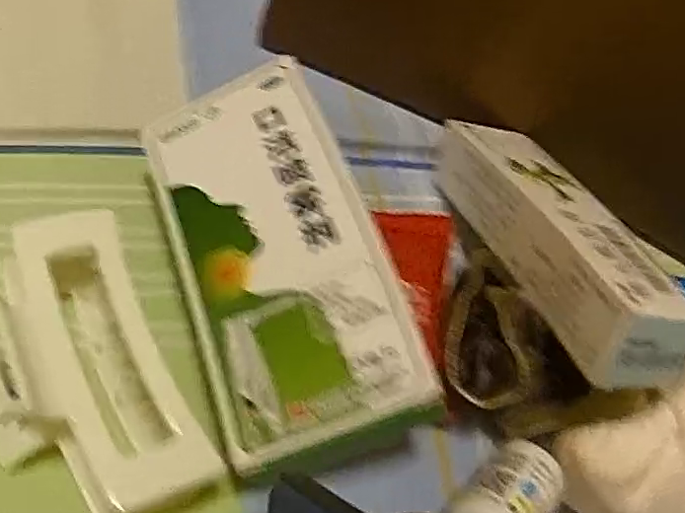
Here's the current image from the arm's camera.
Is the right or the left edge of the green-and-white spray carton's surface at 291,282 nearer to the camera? right
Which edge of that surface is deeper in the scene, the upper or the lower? upper
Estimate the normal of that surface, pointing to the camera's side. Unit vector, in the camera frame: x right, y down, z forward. (-0.22, -0.38, -0.90)
